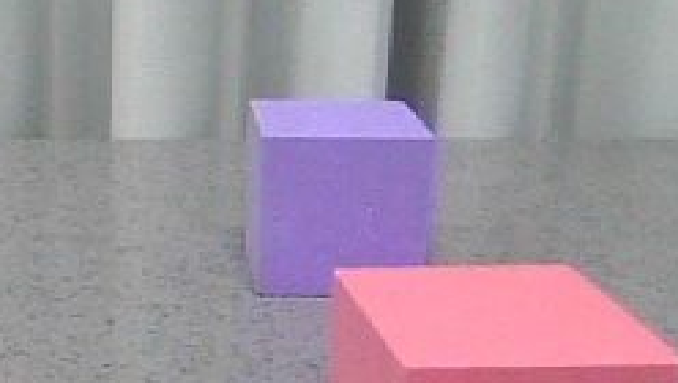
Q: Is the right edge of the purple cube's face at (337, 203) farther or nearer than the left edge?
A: farther
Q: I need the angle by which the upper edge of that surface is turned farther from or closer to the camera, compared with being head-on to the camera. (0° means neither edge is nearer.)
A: closer by 18 degrees
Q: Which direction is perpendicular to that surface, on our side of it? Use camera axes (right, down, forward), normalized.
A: x=0.14, y=0.30, z=-0.94
